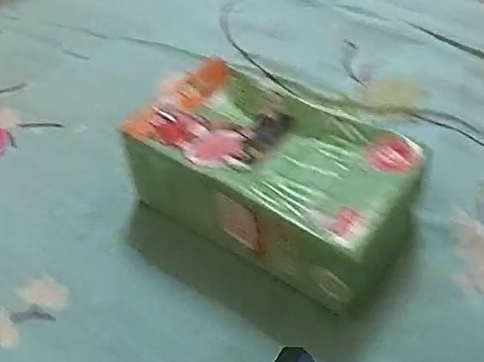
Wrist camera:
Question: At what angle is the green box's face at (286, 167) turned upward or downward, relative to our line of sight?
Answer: 45 degrees up

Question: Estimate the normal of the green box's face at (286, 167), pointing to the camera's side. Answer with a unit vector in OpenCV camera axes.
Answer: x=-0.06, y=-0.69, z=-0.72

